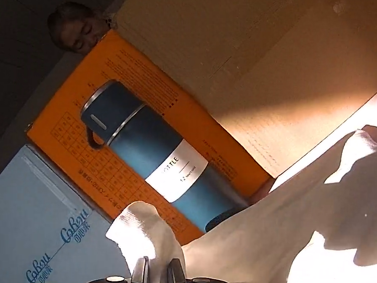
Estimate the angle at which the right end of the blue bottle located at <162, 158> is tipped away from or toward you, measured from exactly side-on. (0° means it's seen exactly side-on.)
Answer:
away by 2 degrees
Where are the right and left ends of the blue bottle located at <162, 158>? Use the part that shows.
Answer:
<232, 222> and <90, 96>
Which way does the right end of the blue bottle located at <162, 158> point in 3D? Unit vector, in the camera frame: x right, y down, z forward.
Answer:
x=0.74, y=0.67, z=0.06
